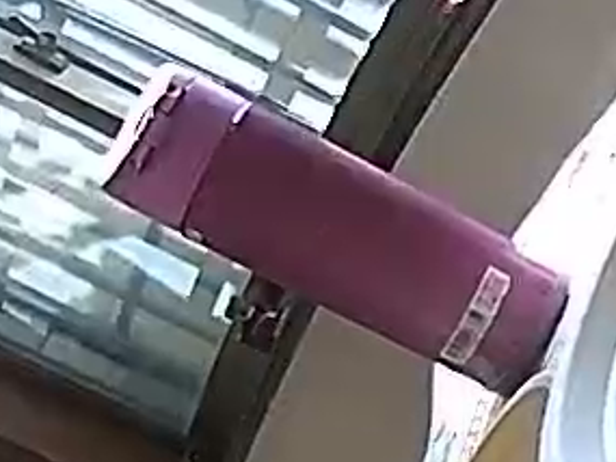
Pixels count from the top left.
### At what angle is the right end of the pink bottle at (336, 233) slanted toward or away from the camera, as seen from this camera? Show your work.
Ends: right (547, 351); left (130, 117)
Axis, left to right (right, down, forward): x=0.87, y=0.49, z=-0.01
Result: 0°.

